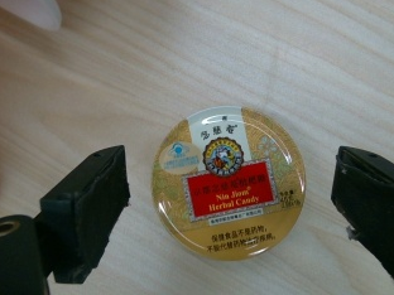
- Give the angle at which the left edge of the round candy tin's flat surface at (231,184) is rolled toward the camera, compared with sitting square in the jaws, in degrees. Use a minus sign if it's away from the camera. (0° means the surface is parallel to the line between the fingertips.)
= -1
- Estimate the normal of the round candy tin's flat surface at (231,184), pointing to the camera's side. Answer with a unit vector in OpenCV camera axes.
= (-0.04, -0.03, -1.00)
